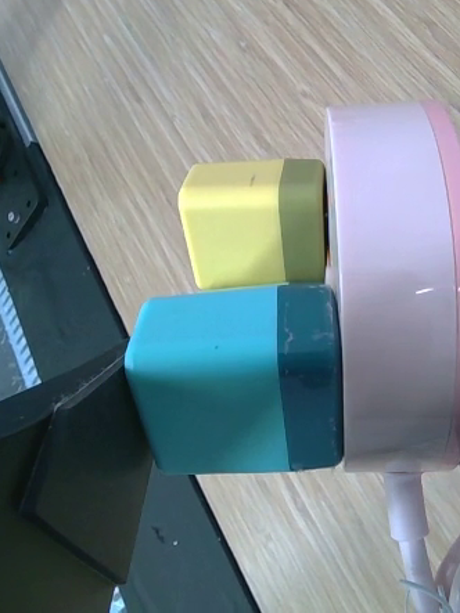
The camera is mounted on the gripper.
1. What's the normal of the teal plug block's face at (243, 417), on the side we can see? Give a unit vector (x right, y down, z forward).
[-0.16, 0.54, -0.83]
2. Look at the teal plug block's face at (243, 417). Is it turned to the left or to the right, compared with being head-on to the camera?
To the left
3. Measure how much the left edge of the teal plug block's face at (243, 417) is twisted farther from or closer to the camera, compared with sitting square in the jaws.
2 degrees farther from the camera
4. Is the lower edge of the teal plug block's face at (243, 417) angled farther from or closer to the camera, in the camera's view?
Farther from the camera
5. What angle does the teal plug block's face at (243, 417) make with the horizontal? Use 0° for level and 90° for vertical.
45 degrees
